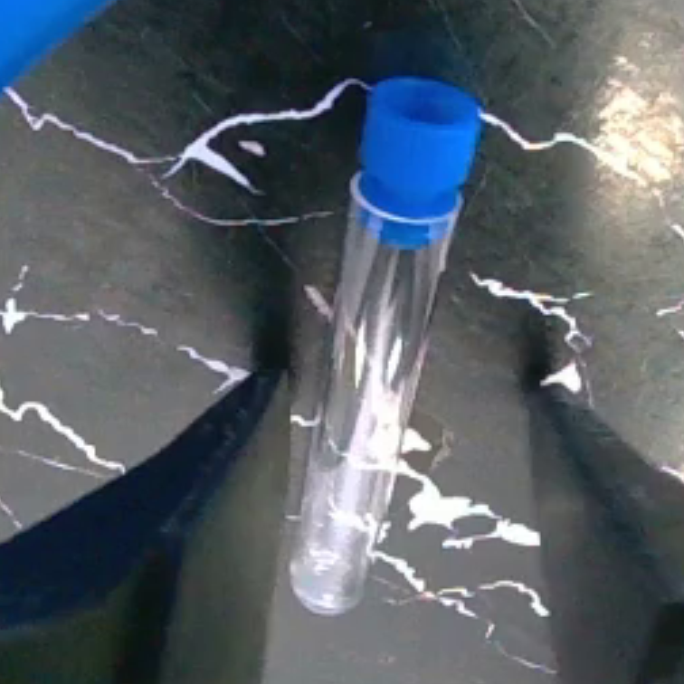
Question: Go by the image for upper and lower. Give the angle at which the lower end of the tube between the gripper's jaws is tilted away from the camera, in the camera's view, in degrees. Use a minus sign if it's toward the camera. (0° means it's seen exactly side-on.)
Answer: 50

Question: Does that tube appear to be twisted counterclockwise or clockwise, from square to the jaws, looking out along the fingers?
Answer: clockwise

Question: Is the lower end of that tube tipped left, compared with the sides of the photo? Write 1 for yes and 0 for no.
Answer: 1

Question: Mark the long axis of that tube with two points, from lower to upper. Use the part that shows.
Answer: (322, 614) and (430, 80)

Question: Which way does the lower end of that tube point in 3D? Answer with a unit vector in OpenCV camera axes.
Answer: [-0.11, 0.68, 0.72]

